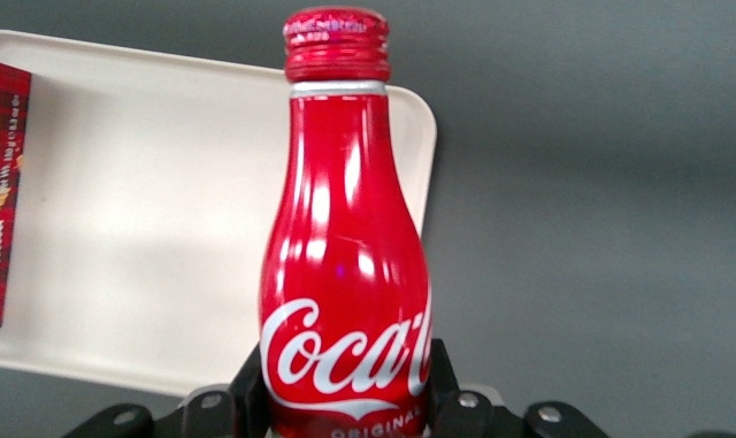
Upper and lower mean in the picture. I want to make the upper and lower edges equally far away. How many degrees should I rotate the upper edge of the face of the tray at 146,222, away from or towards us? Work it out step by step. Normal (right, down, forward): [-0.03, 0.04, -1.00]
Result: Turn it away from us by 3 degrees.
